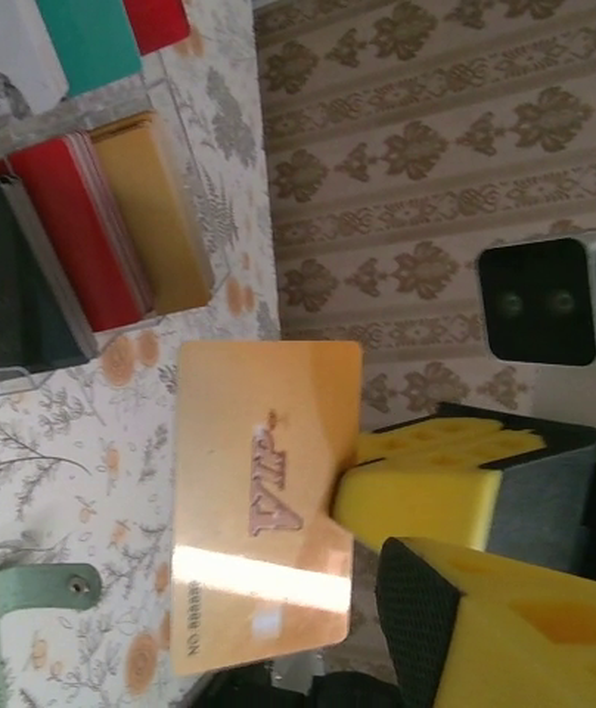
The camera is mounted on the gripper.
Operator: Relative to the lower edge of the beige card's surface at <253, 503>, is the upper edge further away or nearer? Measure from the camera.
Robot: Nearer
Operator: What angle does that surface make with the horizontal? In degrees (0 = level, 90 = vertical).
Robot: 40°
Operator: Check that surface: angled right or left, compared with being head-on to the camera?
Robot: Right
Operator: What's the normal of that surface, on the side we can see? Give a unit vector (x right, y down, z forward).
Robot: [0.57, 0.09, -0.82]
